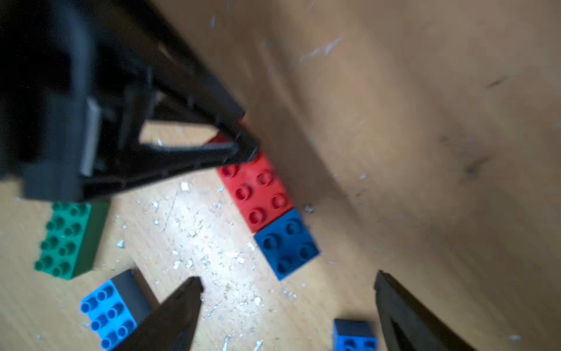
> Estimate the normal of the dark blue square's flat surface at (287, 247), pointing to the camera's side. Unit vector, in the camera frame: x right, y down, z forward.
(0.04, 0.01, -1.00)
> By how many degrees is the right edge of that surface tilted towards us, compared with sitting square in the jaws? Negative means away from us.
-3
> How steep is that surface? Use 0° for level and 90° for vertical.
5°.
